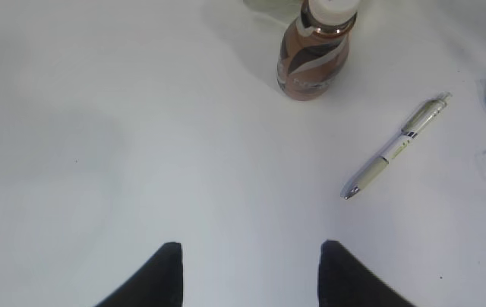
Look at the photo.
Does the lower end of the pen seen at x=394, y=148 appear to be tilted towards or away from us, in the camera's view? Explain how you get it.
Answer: Ends: lower x=345, y=199; upper x=448, y=91
Axis, upper to lower (right, down, forward): (-0.69, 0.72, -0.08)
Result: Towards us
